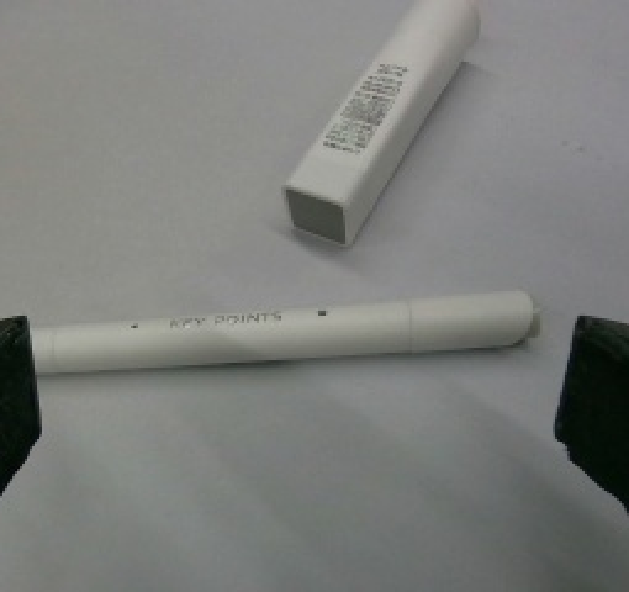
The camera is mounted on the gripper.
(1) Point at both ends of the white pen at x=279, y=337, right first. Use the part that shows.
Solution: x=539, y=320 and x=31, y=352
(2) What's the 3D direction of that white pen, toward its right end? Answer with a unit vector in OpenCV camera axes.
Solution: (0.99, -0.08, -0.07)
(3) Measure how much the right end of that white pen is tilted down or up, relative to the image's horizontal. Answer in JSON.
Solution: {"direction": "up", "degrees": 4}
